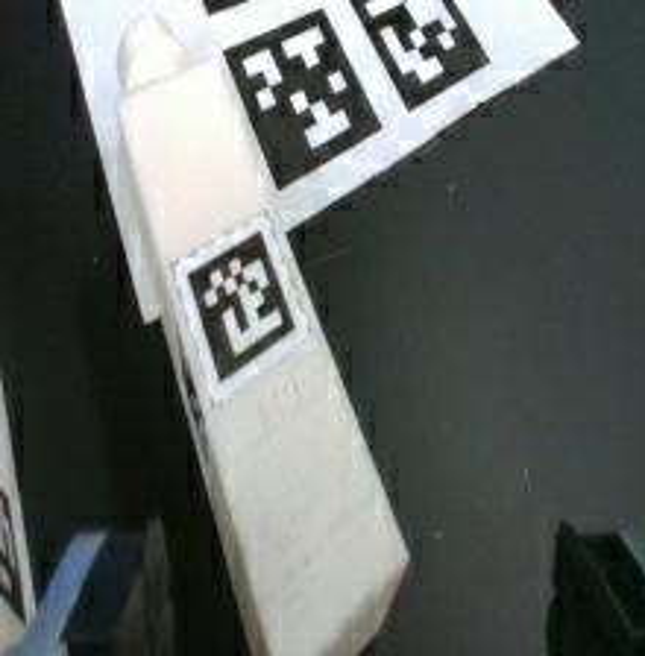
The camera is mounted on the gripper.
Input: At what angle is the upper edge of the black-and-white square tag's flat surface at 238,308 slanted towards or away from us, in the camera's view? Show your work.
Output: Normal (right, down, forward): [0.10, -0.58, -0.81]
Result: 37° away
